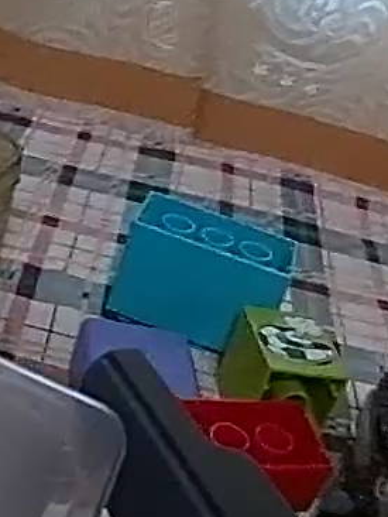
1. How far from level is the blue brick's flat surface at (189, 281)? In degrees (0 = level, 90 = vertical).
88°
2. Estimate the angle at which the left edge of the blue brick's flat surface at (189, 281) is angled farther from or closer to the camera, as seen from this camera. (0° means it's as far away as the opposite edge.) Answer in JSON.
{"direction": "farther", "degrees": 10}
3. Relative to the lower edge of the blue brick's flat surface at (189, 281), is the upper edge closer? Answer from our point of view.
yes
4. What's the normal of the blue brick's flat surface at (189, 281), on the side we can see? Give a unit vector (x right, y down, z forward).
x=-0.15, y=0.39, z=-0.91
